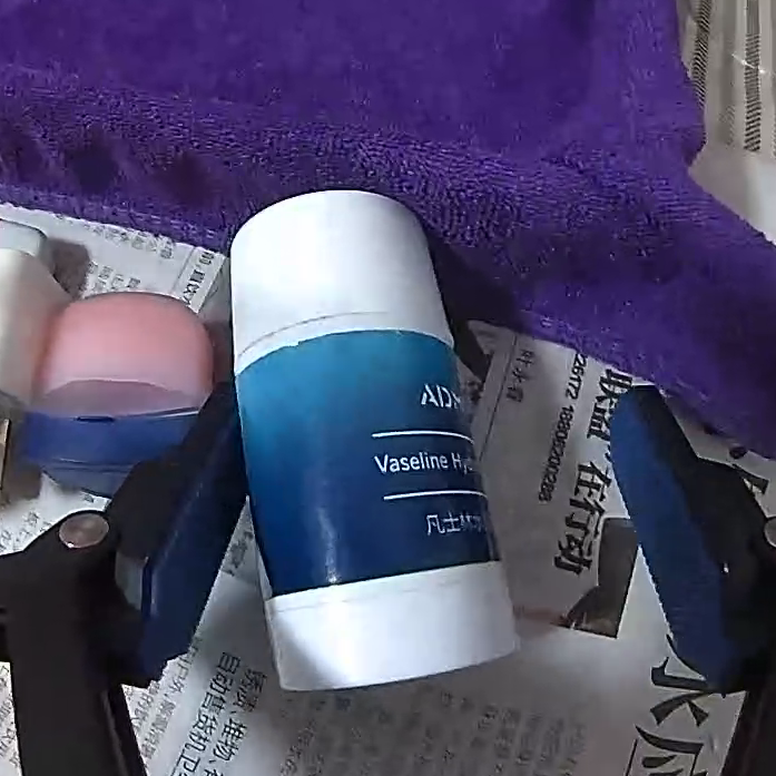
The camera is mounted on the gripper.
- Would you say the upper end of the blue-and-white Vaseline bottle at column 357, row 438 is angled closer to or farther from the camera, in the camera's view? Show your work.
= Ends: upper column 330, row 190; lower column 393, row 683
Axis, lower to upper (right, down, forward): x=-0.13, y=-0.94, z=0.30
Result: farther from the camera
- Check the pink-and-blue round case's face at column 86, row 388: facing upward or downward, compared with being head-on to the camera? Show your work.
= Normal (right, down, forward): x=0.09, y=-0.32, z=-0.95
Result: upward
